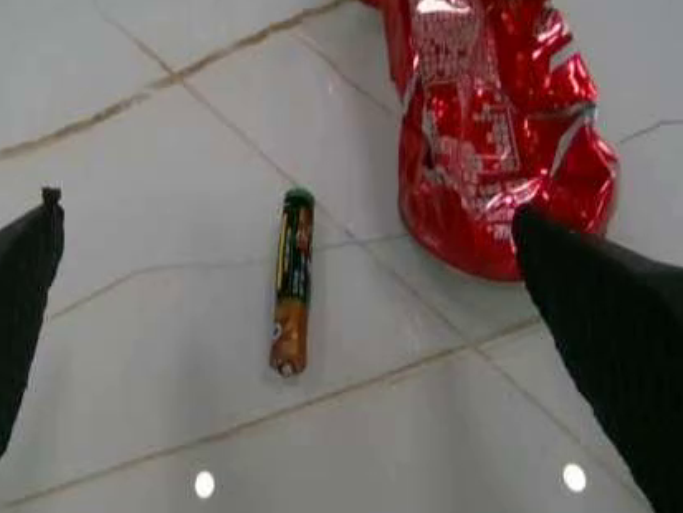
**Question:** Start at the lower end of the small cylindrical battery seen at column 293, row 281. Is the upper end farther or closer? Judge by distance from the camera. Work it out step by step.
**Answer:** Ends: upper column 298, row 187; lower column 287, row 376
Axis, lower to upper (right, down, forward): (0.01, -0.82, 0.57)
Result: farther

